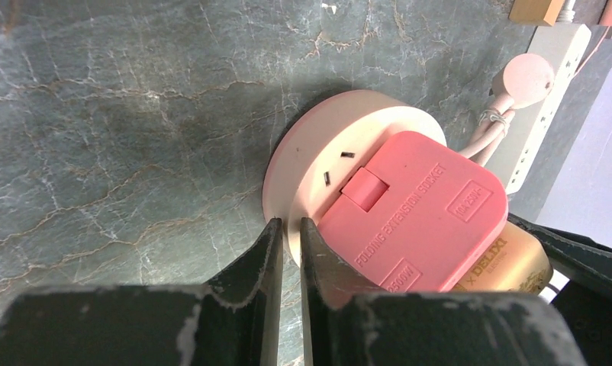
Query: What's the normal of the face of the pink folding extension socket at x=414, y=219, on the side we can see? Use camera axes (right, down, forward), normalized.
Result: [-0.35, -0.39, -0.85]
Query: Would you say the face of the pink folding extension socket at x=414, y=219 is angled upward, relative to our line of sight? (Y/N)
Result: Y
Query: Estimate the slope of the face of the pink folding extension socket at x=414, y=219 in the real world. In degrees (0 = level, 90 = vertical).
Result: 79 deg
